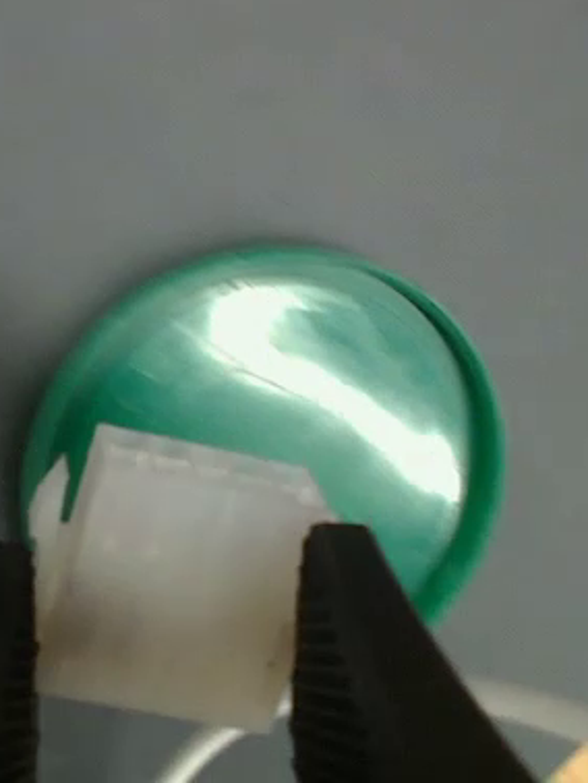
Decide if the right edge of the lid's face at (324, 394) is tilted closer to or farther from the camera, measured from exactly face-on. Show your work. Normal (right, down, forward): x=0.28, y=0.25, z=-0.93
Result: farther from the camera
